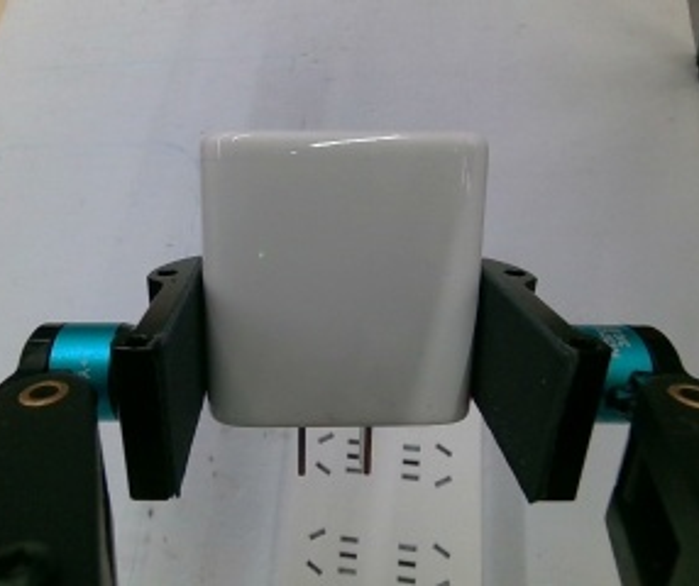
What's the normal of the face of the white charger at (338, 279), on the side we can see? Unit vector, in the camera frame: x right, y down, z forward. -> (0.12, 0.18, -0.98)
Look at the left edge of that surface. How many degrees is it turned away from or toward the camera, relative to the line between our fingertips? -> 0°
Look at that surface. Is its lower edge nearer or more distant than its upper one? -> more distant
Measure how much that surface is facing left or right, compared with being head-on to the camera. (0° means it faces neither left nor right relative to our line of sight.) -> right by 6°
